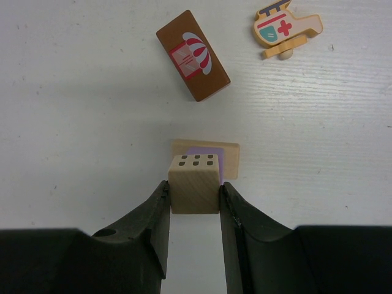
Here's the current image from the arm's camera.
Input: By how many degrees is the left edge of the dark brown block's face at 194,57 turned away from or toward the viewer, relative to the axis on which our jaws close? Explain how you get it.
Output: Normal (right, down, forward): (-0.14, 0.21, -0.97)
Line between the fingertips: (1.00, -0.01, -0.01)
Result: 8° away
